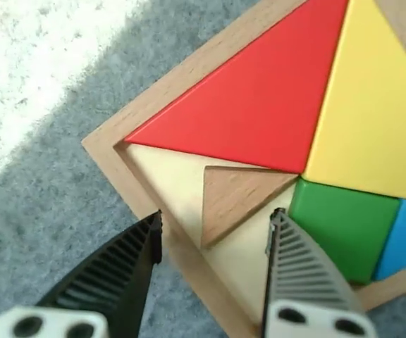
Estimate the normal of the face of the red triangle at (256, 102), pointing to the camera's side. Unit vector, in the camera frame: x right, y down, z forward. (-0.08, 0.23, -0.97)
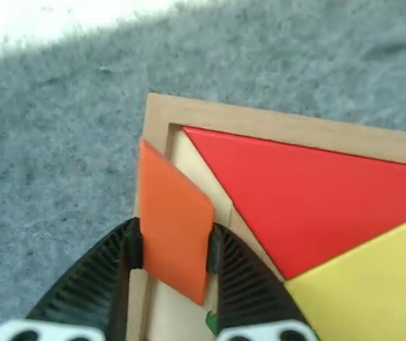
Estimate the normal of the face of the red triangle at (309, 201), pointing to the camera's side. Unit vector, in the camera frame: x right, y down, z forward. (-0.24, 0.18, -0.96)
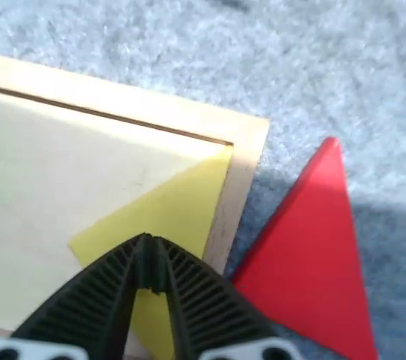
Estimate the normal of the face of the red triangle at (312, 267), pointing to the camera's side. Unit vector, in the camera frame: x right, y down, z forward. (0.01, 0.29, -0.96)
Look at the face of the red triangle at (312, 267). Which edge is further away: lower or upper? the lower edge
